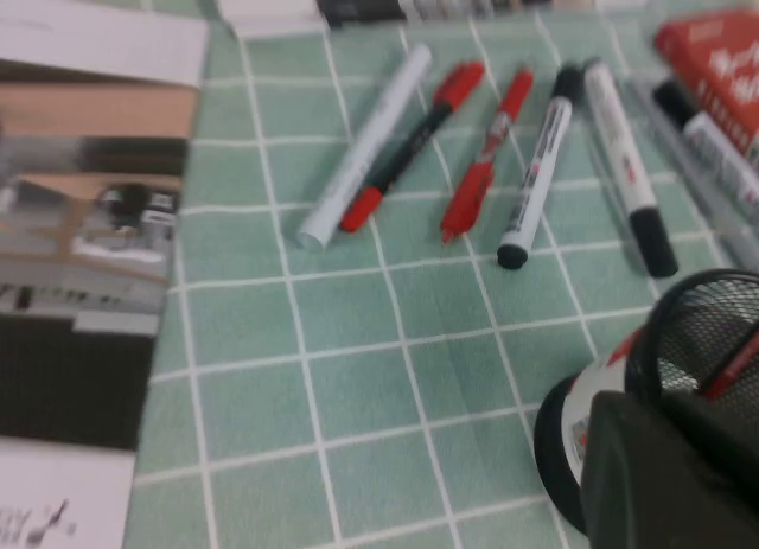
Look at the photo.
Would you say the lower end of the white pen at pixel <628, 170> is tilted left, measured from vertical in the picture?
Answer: no
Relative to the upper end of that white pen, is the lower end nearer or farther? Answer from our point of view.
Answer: nearer
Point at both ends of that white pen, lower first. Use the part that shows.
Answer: <666, 276> and <591, 61>
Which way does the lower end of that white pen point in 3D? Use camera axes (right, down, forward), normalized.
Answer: (0.15, 0.89, -0.43)
